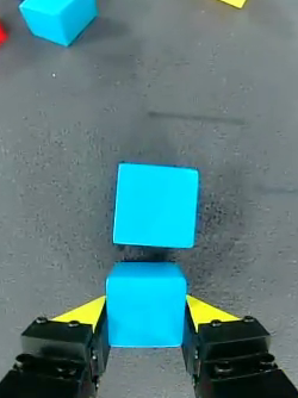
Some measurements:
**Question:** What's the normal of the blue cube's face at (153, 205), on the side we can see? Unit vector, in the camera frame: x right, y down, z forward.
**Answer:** (0.04, -0.03, -1.00)

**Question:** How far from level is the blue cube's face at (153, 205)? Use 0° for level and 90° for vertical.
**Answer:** 1°

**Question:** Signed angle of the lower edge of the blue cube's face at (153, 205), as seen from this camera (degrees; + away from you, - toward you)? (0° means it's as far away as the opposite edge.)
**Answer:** 0

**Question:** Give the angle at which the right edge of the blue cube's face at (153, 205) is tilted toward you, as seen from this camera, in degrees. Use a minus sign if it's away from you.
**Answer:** -3

